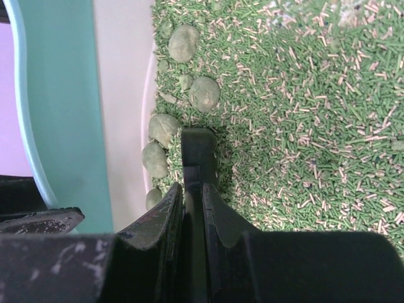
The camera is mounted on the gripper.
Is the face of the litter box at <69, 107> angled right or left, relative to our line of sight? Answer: right
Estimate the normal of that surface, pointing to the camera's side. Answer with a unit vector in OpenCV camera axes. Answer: (0.94, 0.03, -0.35)
